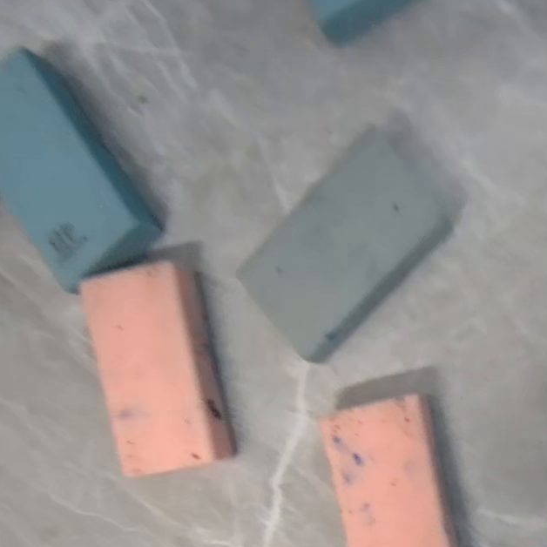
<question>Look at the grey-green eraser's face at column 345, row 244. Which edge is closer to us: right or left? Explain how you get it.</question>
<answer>Normal (right, down, forward): [-0.46, -0.17, -0.87]
Result: Right.</answer>
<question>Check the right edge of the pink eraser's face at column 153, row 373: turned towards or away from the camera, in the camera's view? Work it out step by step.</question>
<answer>Normal (right, down, forward): [-0.47, -0.17, -0.87]
Result: Towards.</answer>
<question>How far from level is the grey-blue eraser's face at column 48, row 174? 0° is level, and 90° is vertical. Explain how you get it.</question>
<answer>Normal (right, down, forward): [-0.46, -0.17, -0.87]
Up: [-0.47, -0.17, -0.87]
Result: 1 degree.</answer>
